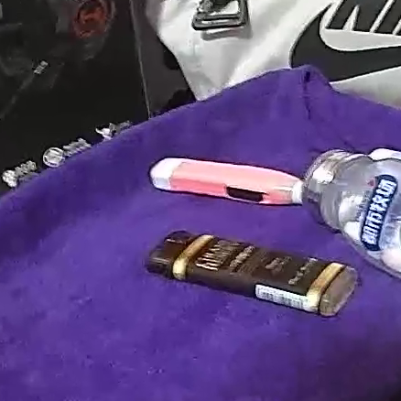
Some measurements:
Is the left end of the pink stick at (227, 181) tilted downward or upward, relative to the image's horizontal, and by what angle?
8 degrees up.

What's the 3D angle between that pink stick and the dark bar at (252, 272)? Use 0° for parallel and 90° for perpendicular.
3 degrees.

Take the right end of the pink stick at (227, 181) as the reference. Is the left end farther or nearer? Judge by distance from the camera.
Farther.

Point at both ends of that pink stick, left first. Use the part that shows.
(149, 171) and (303, 194)

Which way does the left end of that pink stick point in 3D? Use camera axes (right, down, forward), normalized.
[-0.82, -0.16, 0.56]

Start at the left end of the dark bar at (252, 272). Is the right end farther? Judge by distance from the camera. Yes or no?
No.

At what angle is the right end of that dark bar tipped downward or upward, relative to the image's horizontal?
13 degrees down.

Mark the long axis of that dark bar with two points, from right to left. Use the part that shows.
(354, 299) and (149, 250)

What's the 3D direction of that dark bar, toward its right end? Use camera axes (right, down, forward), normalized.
[0.79, 0.15, -0.60]

